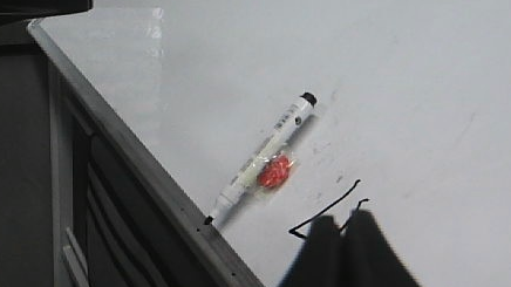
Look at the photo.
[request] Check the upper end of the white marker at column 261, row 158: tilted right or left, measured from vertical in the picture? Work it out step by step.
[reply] Ends: upper column 312, row 94; lower column 207, row 225
Result: Right
